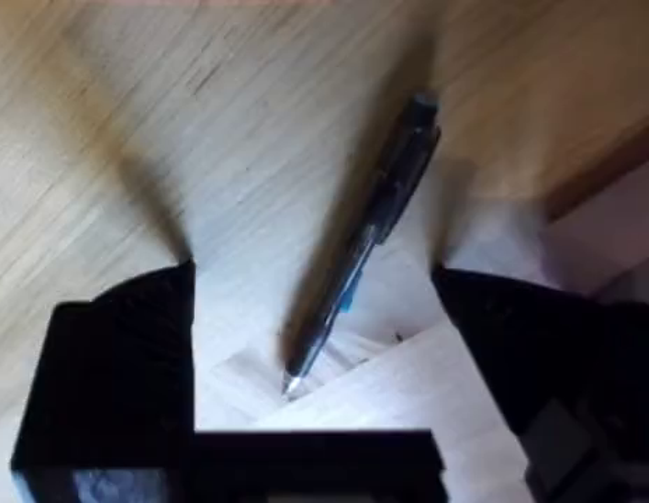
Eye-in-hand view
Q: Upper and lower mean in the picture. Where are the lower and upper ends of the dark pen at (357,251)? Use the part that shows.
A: (283,392) and (440,97)
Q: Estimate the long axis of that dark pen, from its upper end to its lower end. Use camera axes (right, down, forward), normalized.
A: x=-0.37, y=0.79, z=0.49
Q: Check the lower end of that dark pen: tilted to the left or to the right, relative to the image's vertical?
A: Left
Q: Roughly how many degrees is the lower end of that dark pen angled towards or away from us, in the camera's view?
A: Away by 30°
